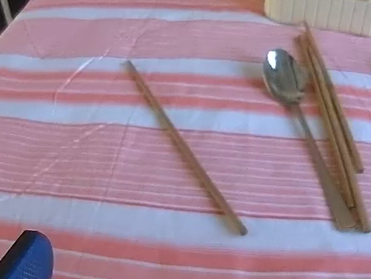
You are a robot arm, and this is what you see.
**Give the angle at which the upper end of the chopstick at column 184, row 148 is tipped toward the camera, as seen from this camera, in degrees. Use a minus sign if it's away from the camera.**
-42

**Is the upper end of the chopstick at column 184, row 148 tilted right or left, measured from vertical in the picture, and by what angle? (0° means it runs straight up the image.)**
34° left

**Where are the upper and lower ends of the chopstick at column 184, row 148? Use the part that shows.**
column 126, row 61 and column 244, row 235

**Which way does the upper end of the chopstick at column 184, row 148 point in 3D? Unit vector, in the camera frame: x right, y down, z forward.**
x=-0.44, y=-0.64, z=0.63

